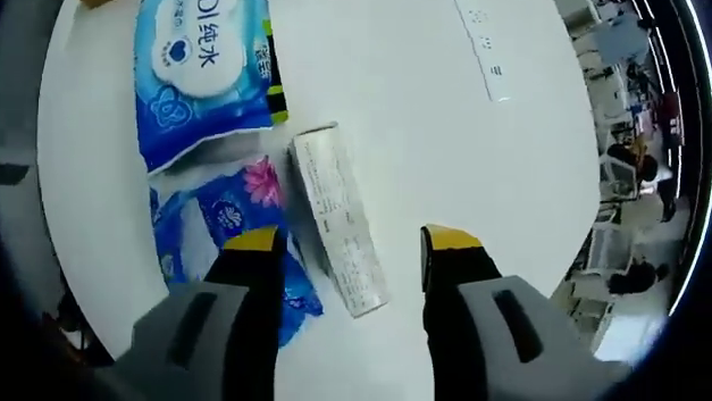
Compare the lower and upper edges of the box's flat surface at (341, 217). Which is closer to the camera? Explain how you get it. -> Normal (right, down, forward): x=0.37, y=0.10, z=-0.93
Result: Upper.
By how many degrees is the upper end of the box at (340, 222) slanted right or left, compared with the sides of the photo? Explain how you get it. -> Ends: upper (314, 128); lower (370, 313)
Result: Left by 17 degrees.
